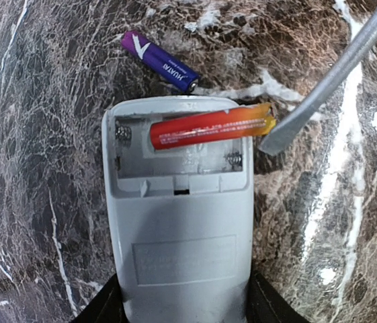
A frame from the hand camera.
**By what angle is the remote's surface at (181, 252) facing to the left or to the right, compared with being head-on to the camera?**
Right by 5°

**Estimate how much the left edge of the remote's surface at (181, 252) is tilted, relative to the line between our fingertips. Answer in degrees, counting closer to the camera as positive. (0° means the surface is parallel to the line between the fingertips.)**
5

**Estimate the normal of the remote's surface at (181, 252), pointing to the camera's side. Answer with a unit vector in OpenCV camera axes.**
(0.11, 0.03, -0.99)

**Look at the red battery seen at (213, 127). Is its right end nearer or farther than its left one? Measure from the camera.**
Nearer

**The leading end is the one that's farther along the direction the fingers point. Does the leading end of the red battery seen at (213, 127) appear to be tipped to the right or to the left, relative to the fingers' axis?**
Left

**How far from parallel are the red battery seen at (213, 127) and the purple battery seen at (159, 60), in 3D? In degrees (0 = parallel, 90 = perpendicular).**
49°

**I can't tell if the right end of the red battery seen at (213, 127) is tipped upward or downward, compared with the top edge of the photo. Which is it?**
Up

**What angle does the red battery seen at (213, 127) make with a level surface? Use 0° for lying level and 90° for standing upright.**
2°

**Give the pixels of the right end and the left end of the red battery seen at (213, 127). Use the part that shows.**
(276, 118) and (149, 138)

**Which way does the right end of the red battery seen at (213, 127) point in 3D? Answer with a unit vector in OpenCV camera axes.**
(0.95, -0.12, -0.30)

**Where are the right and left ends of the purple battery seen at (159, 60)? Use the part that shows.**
(194, 87) and (122, 35)

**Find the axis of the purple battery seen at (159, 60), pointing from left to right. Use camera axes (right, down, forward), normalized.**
(0.73, 0.67, -0.15)

